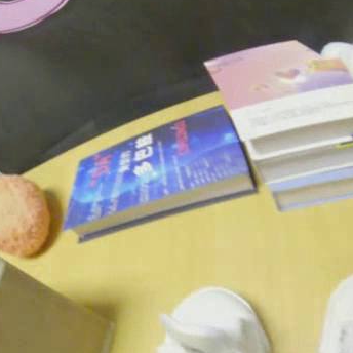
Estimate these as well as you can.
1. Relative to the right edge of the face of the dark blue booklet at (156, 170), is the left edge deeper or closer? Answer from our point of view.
deeper
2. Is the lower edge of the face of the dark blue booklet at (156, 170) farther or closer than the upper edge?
closer
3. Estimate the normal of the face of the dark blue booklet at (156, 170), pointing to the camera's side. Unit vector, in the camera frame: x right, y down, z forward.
x=-0.46, y=-0.64, z=-0.62
